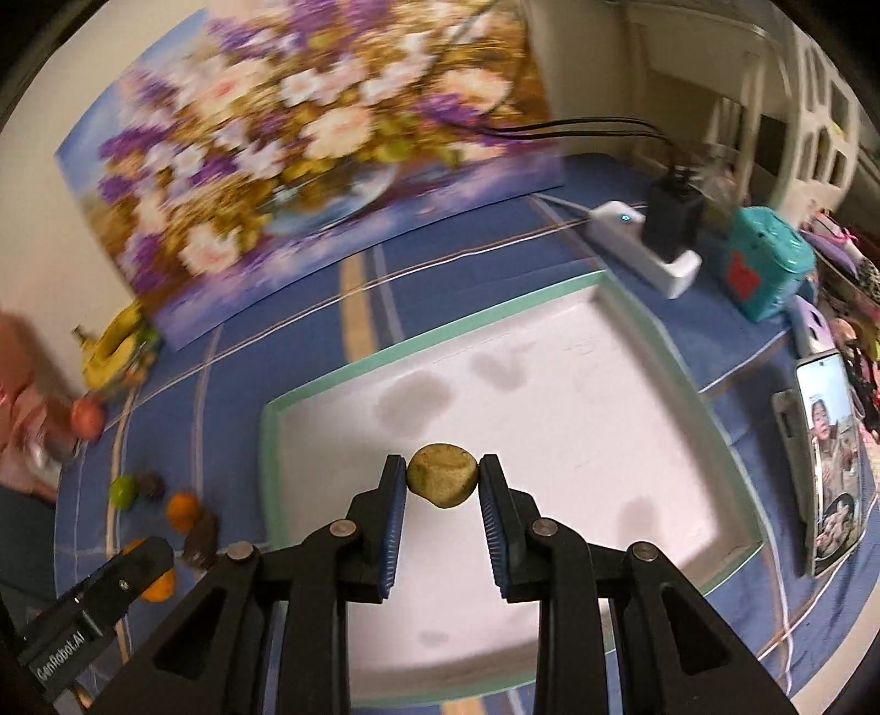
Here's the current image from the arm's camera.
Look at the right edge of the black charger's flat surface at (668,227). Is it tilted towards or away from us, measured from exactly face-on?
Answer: towards
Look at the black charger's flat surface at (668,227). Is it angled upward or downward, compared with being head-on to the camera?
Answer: down
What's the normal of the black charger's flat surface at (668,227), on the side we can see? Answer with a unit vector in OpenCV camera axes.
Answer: (-0.81, 0.58, -0.11)
